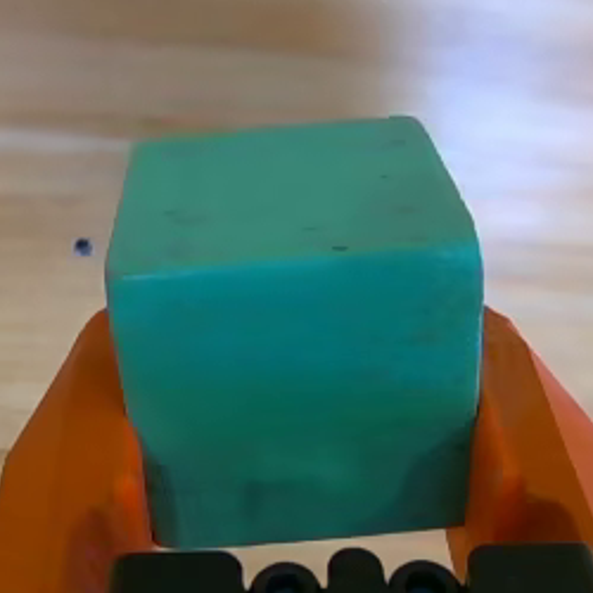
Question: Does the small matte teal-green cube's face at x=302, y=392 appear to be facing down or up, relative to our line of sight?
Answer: down

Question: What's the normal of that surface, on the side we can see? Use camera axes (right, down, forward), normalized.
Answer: (0.08, 0.49, -0.87)

